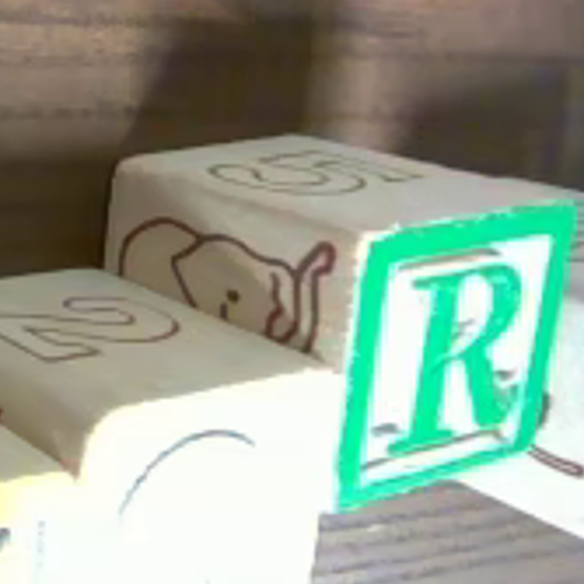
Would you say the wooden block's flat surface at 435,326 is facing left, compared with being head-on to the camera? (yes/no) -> No
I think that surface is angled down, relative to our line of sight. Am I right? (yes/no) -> Yes
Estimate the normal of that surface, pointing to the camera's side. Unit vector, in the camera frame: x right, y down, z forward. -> (0.77, 0.29, -0.57)
